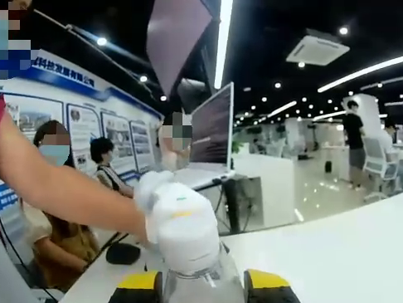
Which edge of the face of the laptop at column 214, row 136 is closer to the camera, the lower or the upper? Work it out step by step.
Normal (right, down, forward): x=-0.93, y=-0.09, z=-0.35
Result: Lower.

